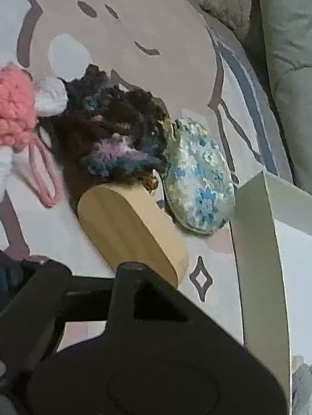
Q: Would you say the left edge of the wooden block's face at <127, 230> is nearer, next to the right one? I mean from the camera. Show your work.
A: Normal (right, down, forward): (-0.24, 0.44, -0.86)
Result: No.
